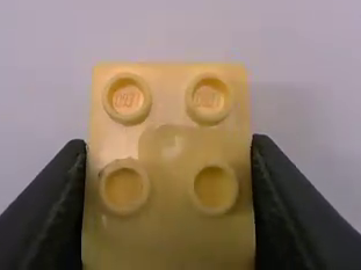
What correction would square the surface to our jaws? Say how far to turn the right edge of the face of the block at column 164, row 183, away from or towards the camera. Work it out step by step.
Normal (right, down, forward): (0.04, 0.02, -1.00)
Line between the fingertips: (1.00, -0.01, 0.01)
Result: turn it towards the camera by 1°
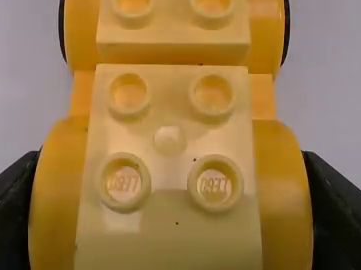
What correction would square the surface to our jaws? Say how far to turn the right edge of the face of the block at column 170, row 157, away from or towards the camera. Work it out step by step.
Normal (right, down, forward): (0.00, -0.20, -0.98)
Line between the fingertips: (1.00, -0.01, 0.03)
Result: turn it away from the camera by 2°
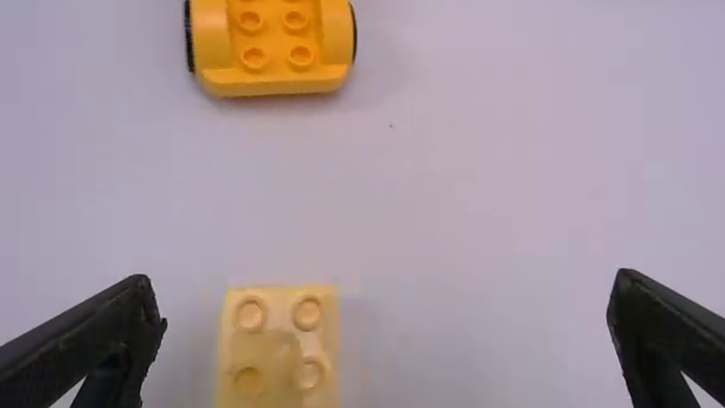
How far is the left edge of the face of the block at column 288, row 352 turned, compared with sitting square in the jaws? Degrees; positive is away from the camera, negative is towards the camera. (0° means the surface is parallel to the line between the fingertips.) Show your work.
Normal (right, down, forward): (0.28, -0.30, -0.91)
Line between the fingertips: (1.00, -0.01, -0.05)
Result: -19
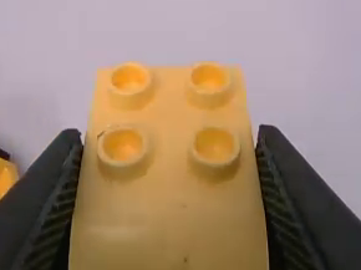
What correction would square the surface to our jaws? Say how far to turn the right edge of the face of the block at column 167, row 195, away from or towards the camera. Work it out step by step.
Normal (right, down, forward): (0.05, -0.49, -0.87)
Line between the fingertips: (1.00, -0.01, 0.01)
Result: turn it towards the camera by 3°
